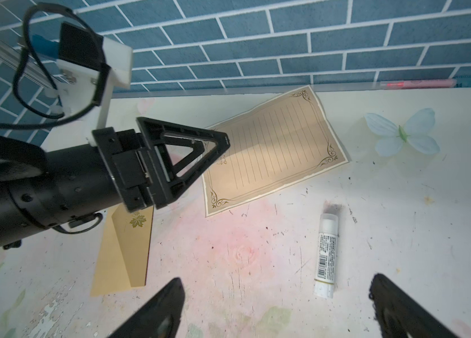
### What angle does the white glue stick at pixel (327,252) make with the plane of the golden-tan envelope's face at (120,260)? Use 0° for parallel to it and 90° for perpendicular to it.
1°

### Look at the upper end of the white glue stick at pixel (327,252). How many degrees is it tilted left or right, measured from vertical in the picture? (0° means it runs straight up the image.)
right by 3°

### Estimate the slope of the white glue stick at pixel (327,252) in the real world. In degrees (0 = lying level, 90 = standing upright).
0°

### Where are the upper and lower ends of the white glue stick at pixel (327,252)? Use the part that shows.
(329,211) and (324,297)

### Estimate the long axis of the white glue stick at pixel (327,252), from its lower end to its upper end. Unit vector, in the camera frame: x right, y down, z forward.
(0.24, -0.90, 0.35)

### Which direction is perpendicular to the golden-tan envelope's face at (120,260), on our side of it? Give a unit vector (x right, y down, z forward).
(-0.41, -0.41, -0.81)

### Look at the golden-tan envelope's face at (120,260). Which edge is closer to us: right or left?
the right edge

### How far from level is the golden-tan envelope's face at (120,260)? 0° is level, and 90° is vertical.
1°

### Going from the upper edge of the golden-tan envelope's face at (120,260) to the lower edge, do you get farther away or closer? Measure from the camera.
closer

